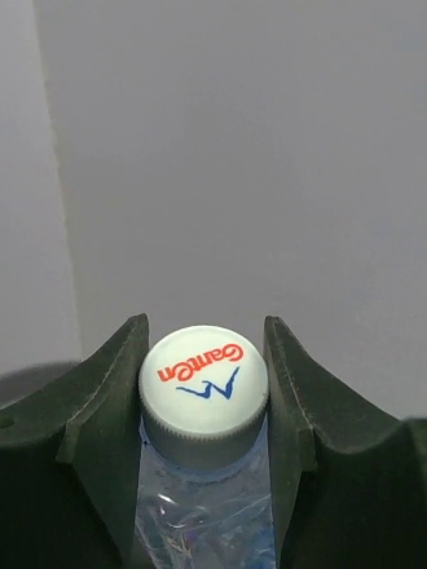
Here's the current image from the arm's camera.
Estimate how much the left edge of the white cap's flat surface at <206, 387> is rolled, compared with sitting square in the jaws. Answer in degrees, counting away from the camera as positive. -3
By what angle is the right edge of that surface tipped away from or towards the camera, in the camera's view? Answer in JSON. {"direction": "away", "degrees": 1}
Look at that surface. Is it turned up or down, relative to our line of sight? Up
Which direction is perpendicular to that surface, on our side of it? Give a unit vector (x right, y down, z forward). x=0.02, y=-0.68, z=-0.73
